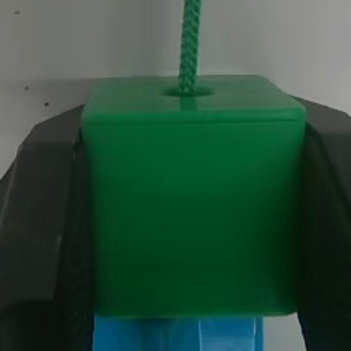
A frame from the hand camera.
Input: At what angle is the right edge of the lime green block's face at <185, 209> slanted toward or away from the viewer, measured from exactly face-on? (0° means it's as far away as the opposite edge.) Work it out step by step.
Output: Normal (right, down, forward): (0.01, 0.42, -0.91)
Result: Away from the viewer by 1 degree
